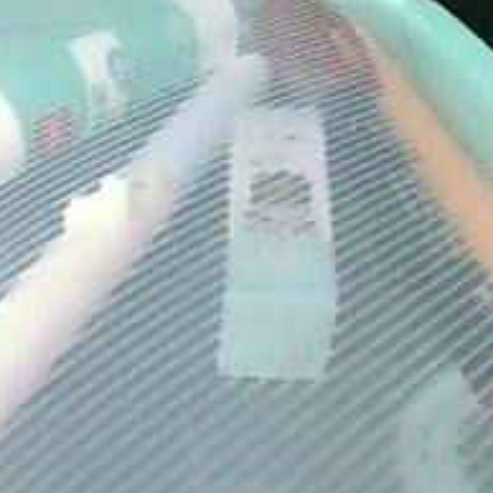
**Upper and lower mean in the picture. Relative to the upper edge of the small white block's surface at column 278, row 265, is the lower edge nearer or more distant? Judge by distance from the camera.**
Nearer.

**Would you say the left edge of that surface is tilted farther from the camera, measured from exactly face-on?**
No.

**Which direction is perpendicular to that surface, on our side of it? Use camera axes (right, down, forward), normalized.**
(0.10, -0.53, -0.84)

